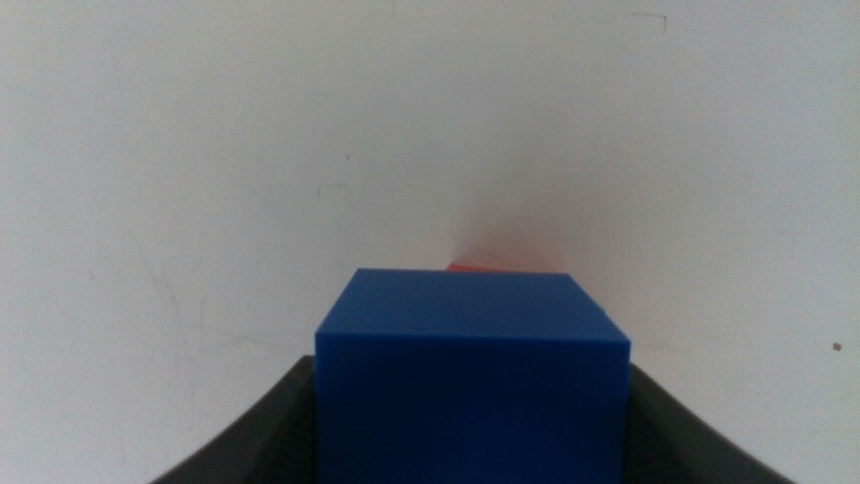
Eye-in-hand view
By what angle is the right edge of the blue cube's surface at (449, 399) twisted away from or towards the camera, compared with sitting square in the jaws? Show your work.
Normal (right, down, forward): (0.06, 0.05, -1.00)
Line between the fingertips: (1.00, 0.01, 0.00)
Result: Away from the camera by 4°.
